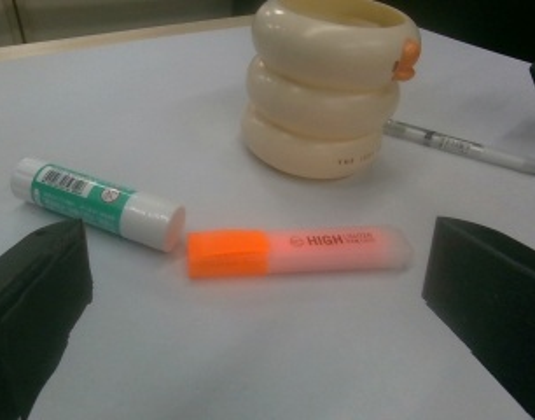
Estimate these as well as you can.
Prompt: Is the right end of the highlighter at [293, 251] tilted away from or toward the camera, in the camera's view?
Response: away

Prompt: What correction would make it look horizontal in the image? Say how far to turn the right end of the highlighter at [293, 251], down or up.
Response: turn it 3° down

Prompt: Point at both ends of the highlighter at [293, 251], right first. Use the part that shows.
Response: [411, 246] and [187, 256]

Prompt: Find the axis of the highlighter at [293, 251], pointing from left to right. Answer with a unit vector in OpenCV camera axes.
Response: (0.97, -0.03, 0.26)

